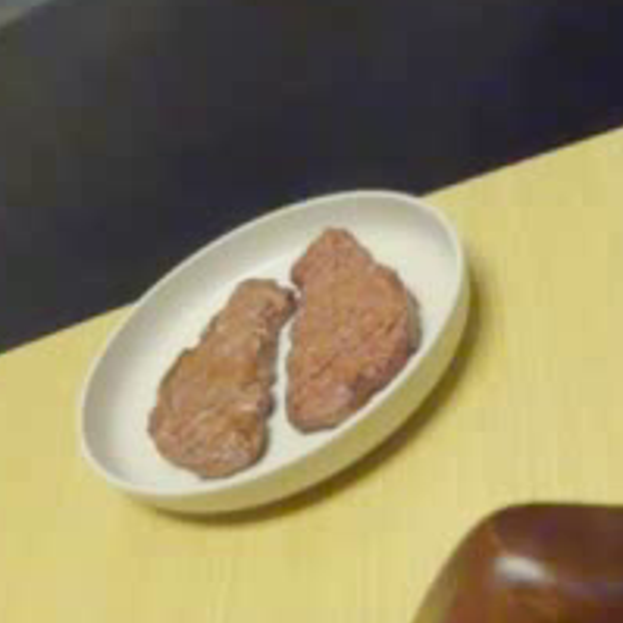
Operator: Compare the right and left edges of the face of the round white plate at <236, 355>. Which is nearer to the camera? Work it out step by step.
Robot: Normal (right, down, forward): [-0.50, -0.67, -0.55]
Result: right
